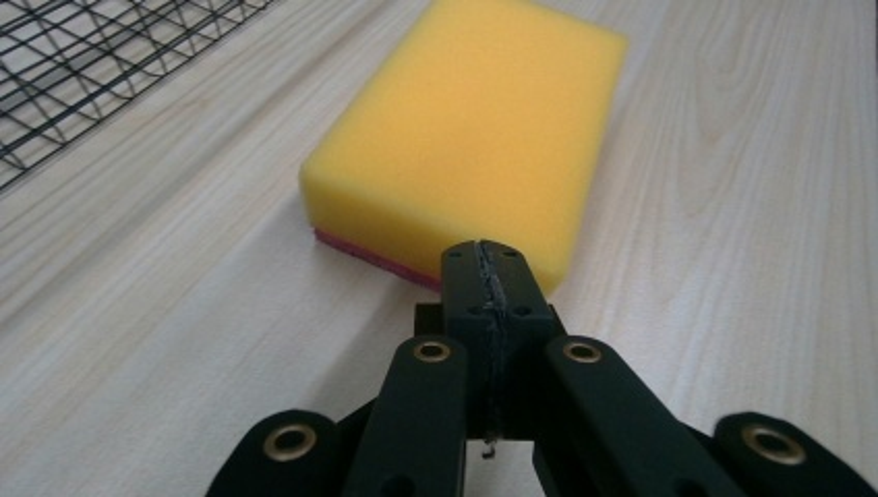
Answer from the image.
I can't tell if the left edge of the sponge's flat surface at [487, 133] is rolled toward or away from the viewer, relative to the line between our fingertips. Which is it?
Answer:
toward
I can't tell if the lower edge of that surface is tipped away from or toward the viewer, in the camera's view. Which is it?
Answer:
toward
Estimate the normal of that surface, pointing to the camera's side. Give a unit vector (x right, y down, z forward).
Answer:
[0.14, -0.47, -0.87]
